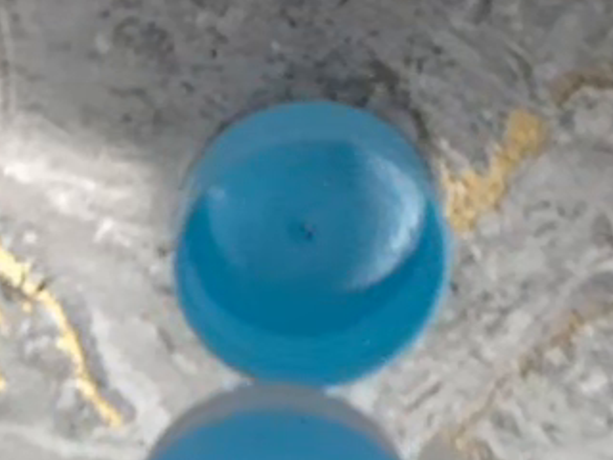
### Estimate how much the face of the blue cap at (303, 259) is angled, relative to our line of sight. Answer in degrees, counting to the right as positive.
1

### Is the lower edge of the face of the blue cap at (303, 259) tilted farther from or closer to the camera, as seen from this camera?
farther from the camera

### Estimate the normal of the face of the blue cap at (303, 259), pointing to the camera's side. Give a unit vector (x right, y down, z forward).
[0.01, 0.35, -0.94]

